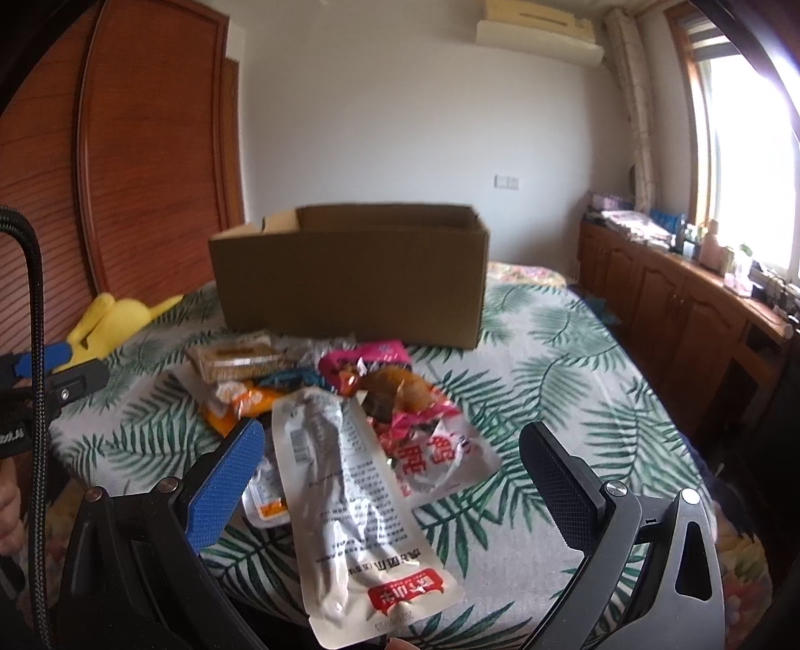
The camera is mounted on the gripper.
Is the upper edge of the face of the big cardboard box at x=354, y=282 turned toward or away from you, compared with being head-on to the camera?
Toward.
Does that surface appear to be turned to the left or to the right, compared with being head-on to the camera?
Left.
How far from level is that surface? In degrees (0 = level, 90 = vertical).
88°.
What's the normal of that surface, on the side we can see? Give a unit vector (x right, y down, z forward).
[-0.15, 0.51, -0.85]
